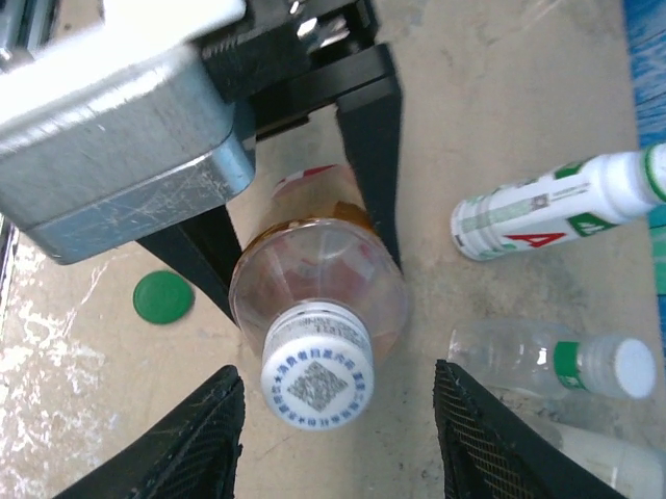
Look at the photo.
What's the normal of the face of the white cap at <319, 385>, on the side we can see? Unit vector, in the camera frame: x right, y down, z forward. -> [0.02, 0.29, -0.96]
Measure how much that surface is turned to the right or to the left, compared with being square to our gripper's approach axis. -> right by 2 degrees
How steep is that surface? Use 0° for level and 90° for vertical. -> 34 degrees
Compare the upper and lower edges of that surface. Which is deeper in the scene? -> lower
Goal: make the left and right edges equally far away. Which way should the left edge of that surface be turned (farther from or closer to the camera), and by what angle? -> 0 degrees
